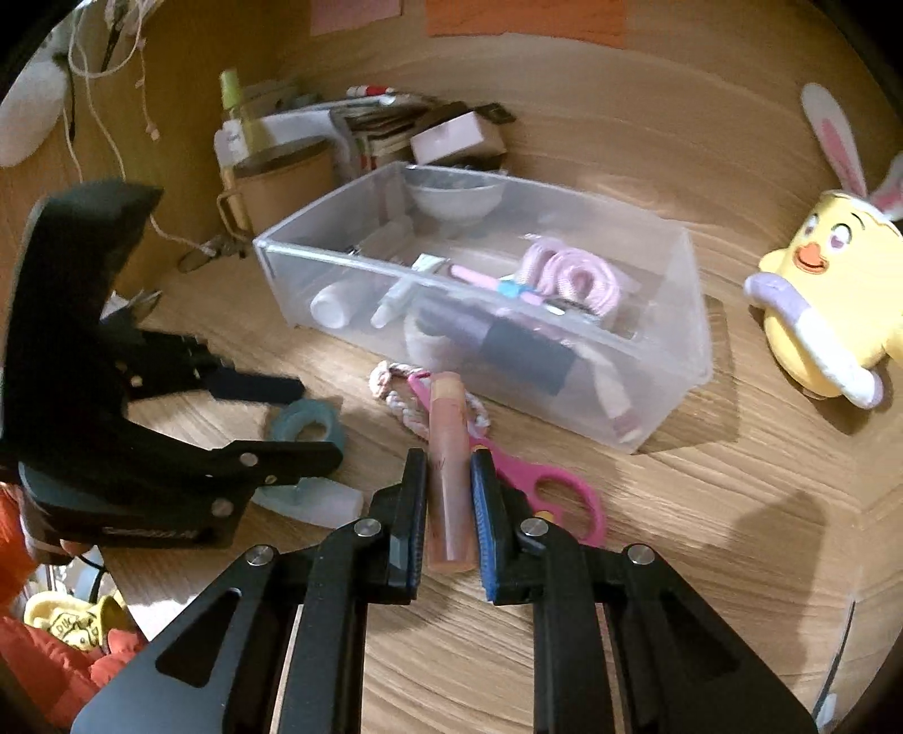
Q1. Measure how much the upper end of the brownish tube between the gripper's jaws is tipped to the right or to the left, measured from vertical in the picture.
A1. 0 degrees

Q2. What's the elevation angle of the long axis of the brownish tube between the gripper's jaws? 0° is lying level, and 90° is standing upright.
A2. 7 degrees

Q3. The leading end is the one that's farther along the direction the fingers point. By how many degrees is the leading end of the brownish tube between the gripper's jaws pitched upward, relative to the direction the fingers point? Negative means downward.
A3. 28

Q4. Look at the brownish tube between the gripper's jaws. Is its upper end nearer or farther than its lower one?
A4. Farther

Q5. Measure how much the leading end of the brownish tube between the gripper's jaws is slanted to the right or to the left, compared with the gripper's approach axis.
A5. Right by 1 degree

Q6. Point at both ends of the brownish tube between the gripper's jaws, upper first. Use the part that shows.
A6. (x=449, y=372) and (x=448, y=572)

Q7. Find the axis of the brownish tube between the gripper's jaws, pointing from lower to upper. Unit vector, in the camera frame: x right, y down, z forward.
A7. (0.00, -0.66, 0.75)

